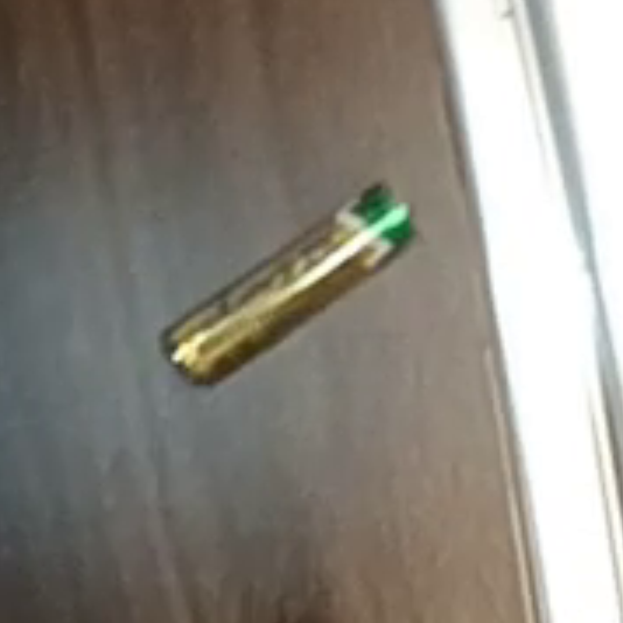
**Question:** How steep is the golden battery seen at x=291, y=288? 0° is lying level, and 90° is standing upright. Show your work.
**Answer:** Ends: right x=408, y=205; left x=174, y=369
Axis, left to right (right, down, forward): (0.82, -0.58, 0.02)
Up: (-0.06, -0.10, -0.99)
Result: 1 deg

